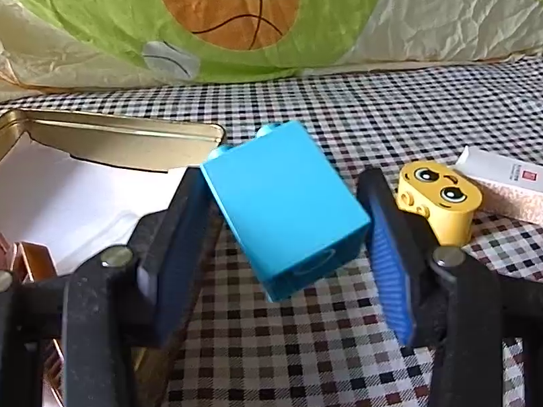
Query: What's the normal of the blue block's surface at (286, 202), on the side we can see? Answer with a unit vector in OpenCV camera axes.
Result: x=-0.09, y=-0.39, z=-0.91
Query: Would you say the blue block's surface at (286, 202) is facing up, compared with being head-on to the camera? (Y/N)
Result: Y
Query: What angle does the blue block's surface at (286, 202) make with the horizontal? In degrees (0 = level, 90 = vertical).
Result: 28 degrees
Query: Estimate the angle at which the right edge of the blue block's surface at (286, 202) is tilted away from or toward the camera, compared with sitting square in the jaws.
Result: 4 degrees toward
